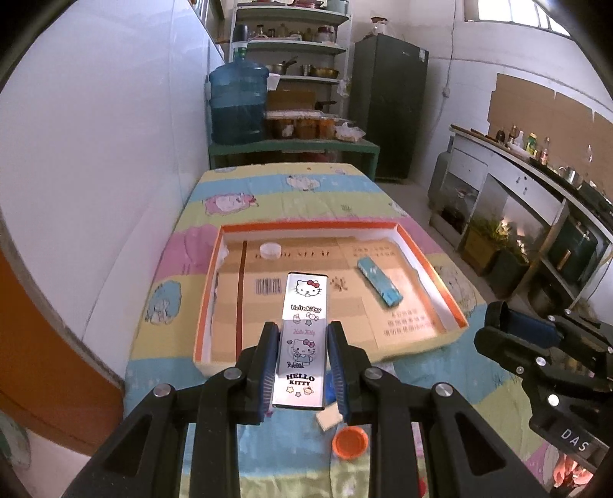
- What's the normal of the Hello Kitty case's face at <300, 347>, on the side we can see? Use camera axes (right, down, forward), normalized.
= (0.12, -0.63, -0.77)
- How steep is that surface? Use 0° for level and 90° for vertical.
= 14°
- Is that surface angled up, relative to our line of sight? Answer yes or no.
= yes
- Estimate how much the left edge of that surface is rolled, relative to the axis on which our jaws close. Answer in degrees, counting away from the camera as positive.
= -5
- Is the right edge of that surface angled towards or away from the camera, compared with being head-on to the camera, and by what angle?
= 6° away from the camera
